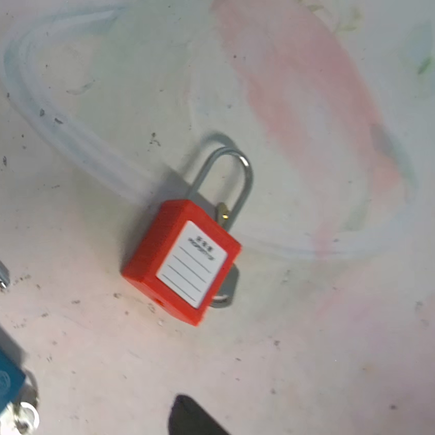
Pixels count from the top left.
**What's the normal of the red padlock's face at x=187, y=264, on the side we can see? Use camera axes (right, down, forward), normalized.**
(0.66, 0.01, -0.75)

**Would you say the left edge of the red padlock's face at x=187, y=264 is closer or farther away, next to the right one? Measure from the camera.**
closer

